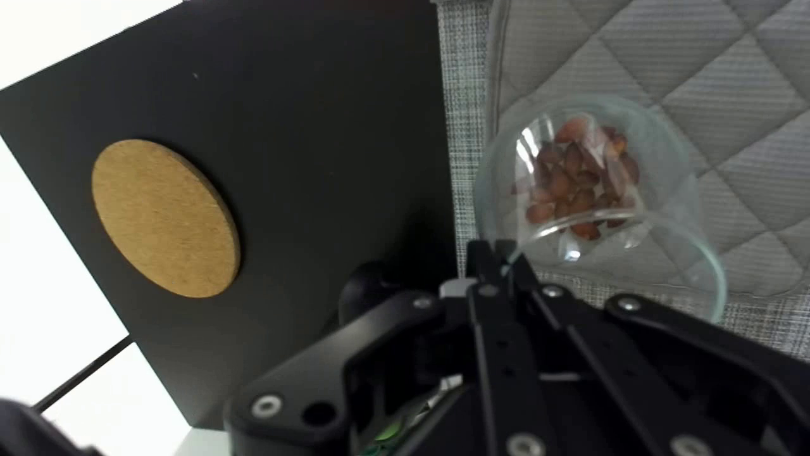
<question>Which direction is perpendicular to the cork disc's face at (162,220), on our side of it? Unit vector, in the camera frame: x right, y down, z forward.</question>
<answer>[-0.35, 0.47, -0.81]</answer>
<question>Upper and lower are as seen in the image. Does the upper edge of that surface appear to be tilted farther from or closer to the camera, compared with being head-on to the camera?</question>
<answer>closer to the camera</answer>
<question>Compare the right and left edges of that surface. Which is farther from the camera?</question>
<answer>the left edge</answer>
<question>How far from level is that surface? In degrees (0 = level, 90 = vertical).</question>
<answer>1°</answer>
